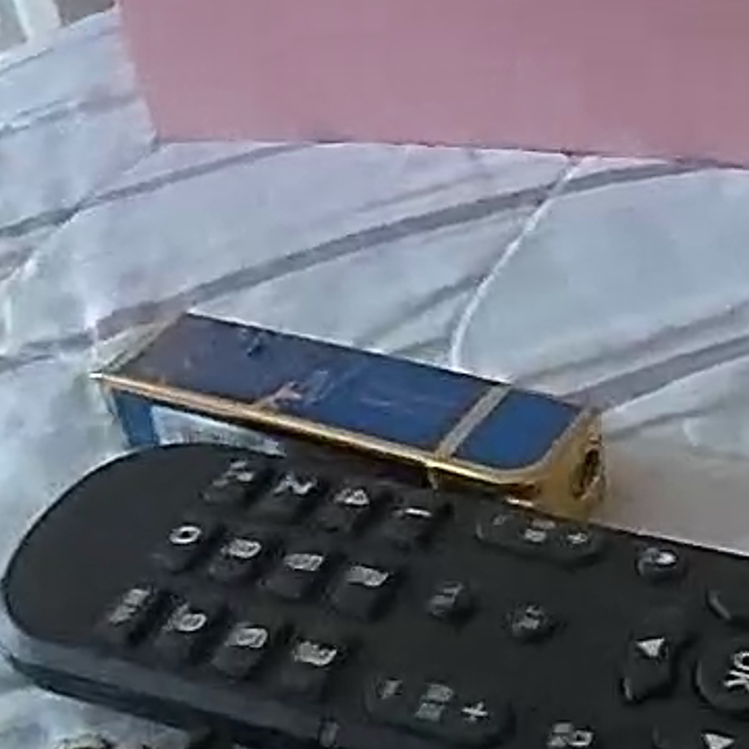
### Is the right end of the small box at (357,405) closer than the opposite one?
Yes.

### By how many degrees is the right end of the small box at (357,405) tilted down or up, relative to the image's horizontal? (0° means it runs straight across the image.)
Down by 15°.

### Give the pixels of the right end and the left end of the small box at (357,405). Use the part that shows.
(606,475) and (108,340)

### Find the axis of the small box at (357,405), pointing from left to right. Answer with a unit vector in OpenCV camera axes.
x=0.79, y=0.21, z=-0.57

